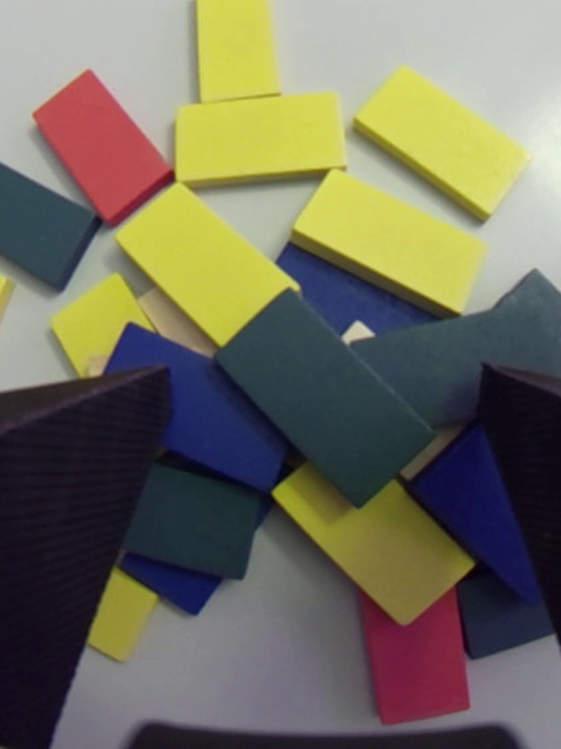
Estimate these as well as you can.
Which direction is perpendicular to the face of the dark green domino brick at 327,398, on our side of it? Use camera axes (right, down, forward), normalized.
(-0.07, -0.08, -0.99)
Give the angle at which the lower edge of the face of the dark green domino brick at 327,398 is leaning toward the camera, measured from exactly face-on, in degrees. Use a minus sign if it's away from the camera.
2
